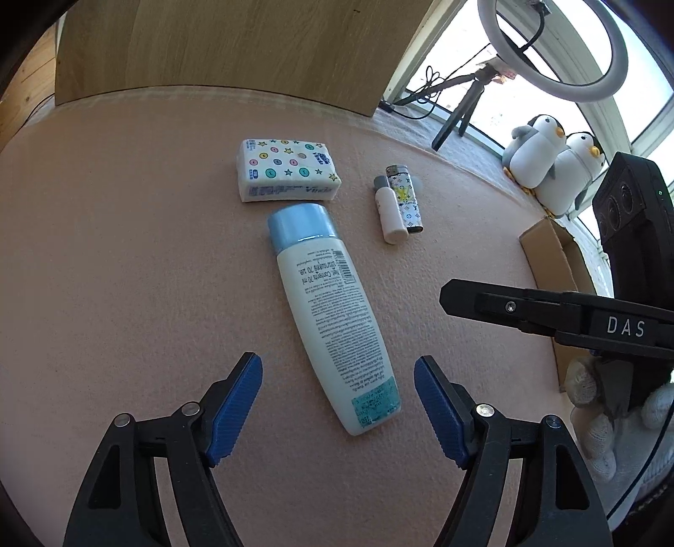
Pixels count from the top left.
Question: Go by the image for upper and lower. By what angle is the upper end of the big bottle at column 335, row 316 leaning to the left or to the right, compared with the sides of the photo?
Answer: left by 20 degrees

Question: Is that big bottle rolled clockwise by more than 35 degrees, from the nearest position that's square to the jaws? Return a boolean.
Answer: false

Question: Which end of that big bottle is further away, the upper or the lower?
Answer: upper

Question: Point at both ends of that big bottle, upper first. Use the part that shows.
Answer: column 295, row 203 and column 376, row 429

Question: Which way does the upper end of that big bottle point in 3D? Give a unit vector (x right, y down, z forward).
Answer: x=-0.34, y=-0.90, z=0.27

